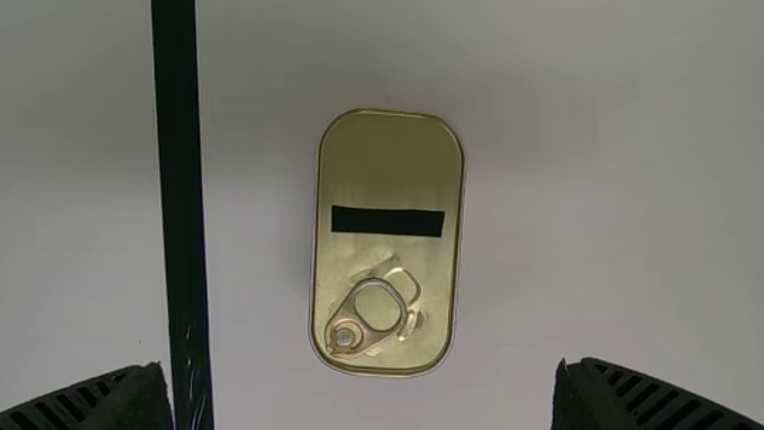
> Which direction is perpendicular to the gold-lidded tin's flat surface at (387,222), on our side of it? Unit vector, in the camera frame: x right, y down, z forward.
[0.01, -0.09, -1.00]
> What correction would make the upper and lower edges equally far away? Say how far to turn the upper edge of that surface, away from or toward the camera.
Turn it 4 degrees toward the camera.
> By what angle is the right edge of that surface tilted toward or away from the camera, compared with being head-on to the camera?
1 degree away from the camera.
